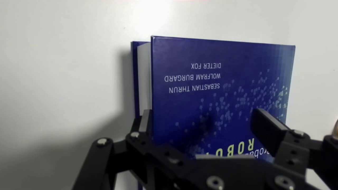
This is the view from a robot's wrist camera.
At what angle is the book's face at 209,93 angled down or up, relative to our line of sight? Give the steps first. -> Normal (right, down, forward): (0.49, 0.16, -0.86)
Result: 12 degrees down.
